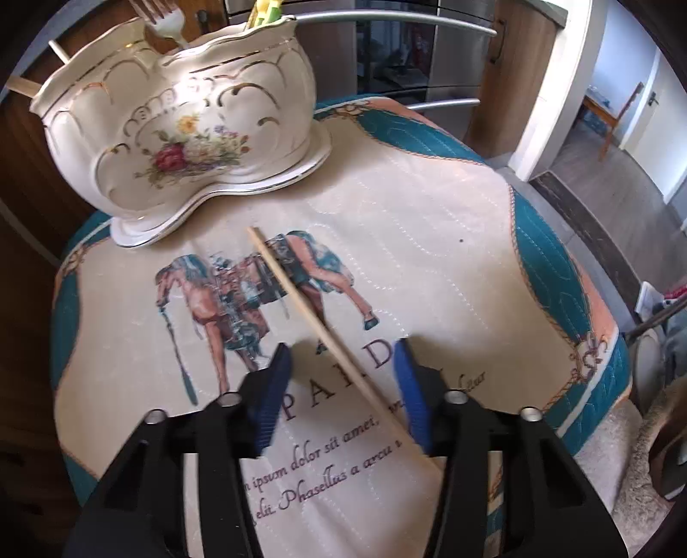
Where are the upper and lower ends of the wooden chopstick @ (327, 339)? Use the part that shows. (248, 227) and (411, 445)
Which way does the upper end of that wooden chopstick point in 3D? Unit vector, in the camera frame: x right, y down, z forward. [-0.60, -0.71, 0.37]
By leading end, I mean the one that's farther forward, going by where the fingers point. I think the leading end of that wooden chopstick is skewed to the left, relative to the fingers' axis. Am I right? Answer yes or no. yes
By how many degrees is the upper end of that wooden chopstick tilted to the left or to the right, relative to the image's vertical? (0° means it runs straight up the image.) to the left by 37 deg
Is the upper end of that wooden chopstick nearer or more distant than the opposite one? more distant
